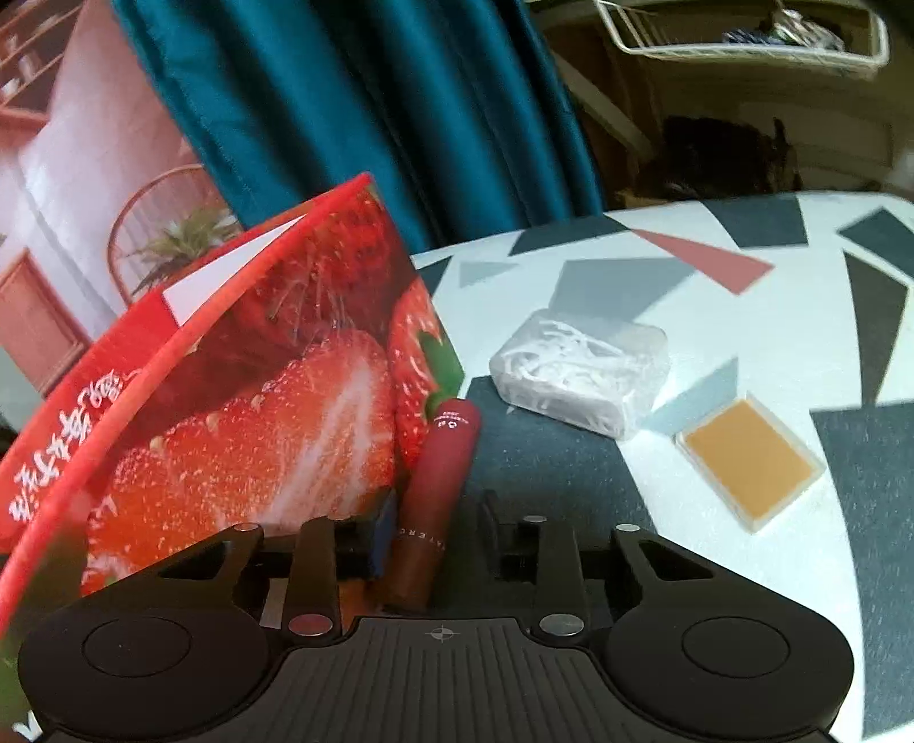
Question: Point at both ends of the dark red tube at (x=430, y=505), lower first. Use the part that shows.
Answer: (x=397, y=610) and (x=461, y=399)

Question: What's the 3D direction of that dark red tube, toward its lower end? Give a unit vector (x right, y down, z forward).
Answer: [-0.21, 0.67, -0.71]

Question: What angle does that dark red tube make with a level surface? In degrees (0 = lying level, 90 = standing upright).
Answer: 1°

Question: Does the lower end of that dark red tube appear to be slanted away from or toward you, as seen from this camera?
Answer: toward

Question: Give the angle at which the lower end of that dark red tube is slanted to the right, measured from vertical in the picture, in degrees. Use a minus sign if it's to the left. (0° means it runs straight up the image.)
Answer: -17

